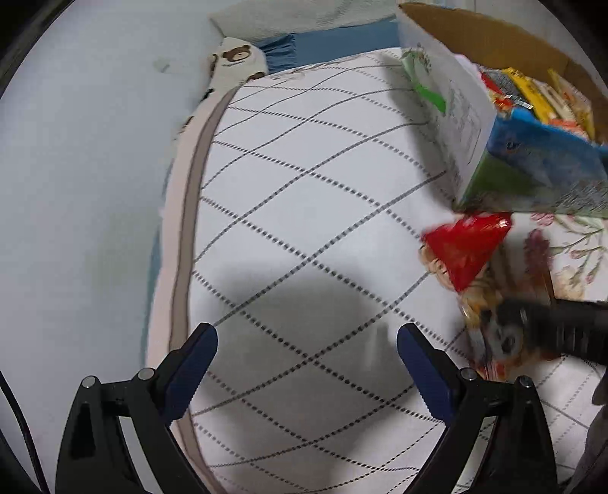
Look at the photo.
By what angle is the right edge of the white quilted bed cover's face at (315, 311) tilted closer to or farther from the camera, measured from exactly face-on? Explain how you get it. Normal (right, down, forward): [-0.14, -0.21, -0.97]
Result: 5° closer to the camera
